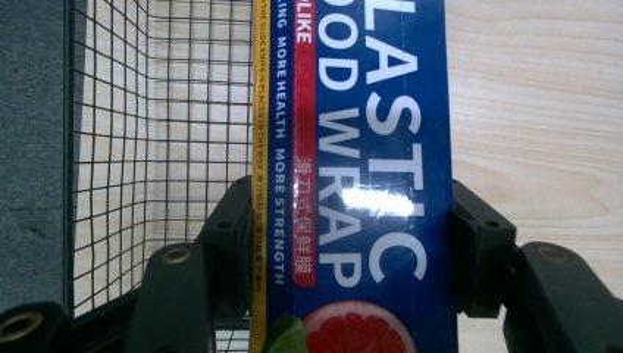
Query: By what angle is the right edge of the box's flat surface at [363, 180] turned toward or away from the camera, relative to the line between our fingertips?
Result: 5 degrees away.
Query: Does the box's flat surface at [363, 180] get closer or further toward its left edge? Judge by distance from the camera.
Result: Closer.
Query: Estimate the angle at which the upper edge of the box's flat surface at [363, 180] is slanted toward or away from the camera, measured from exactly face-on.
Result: 6 degrees away.
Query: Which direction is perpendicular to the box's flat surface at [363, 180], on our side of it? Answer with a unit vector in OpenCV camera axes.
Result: x=0.08, y=-0.12, z=-0.99
